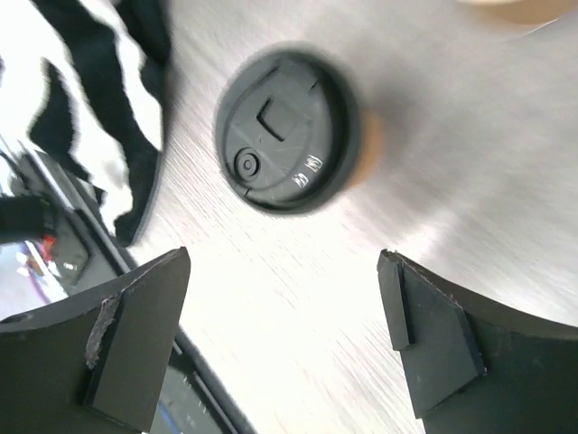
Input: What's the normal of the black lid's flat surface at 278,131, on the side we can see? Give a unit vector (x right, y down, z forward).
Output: x=-0.51, y=0.11, z=-0.85
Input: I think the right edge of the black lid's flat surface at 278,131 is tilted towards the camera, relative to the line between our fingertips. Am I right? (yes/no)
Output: Yes
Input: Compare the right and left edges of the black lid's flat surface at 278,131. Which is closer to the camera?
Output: Right
